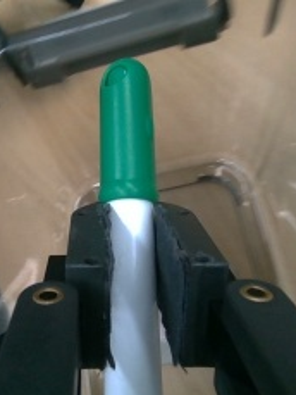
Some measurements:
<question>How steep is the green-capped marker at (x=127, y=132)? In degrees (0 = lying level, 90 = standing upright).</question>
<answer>4°</answer>
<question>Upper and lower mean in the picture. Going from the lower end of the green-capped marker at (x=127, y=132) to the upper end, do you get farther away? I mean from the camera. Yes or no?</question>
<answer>yes</answer>
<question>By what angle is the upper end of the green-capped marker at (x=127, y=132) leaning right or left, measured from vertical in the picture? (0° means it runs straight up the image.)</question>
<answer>right by 1°</answer>
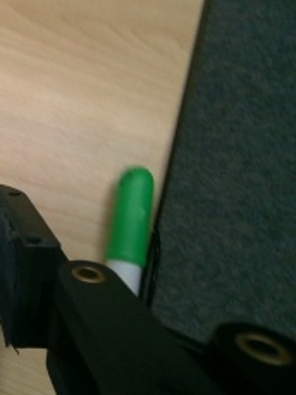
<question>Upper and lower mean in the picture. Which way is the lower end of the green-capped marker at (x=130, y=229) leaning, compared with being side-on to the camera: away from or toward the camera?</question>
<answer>toward</answer>
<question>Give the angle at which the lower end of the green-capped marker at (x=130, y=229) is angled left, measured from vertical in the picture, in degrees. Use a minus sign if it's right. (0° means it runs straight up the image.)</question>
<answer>6</answer>
